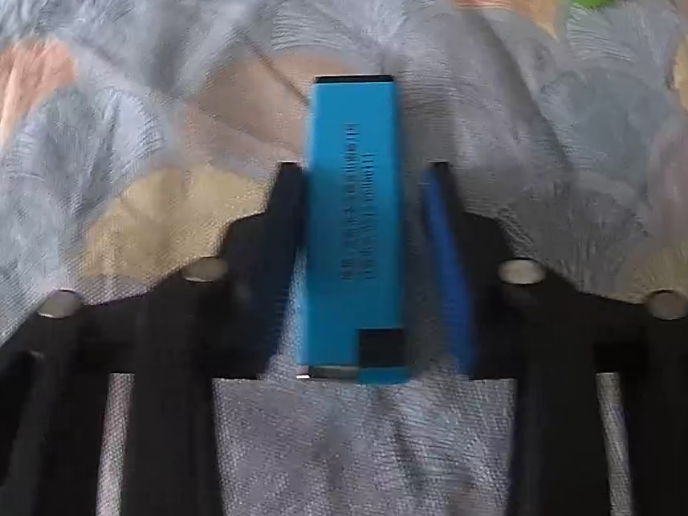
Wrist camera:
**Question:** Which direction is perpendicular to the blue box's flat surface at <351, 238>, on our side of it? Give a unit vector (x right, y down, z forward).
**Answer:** [-0.05, -0.25, -0.97]

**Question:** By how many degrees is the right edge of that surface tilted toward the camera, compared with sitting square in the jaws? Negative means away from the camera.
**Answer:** 2

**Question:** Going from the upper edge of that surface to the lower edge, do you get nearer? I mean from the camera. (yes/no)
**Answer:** Yes.

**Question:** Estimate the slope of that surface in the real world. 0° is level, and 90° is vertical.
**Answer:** 2 degrees.

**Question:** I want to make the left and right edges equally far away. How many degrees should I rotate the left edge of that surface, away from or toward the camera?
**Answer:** Turn it toward the camera by 2 degrees.

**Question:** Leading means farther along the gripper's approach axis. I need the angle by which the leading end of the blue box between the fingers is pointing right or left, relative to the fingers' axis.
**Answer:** 0 degrees.

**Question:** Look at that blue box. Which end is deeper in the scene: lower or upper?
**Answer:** Upper.

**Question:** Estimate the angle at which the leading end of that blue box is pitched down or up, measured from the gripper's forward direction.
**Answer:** Up by 36 degrees.

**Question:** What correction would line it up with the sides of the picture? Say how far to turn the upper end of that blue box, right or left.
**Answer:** 0 degrees.

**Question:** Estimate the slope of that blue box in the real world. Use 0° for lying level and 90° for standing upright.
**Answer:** 1 degree.

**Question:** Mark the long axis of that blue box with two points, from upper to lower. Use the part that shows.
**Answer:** <353, 77> and <351, 384>

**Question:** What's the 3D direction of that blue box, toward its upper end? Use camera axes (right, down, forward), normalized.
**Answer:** [0.01, -0.97, 0.25]

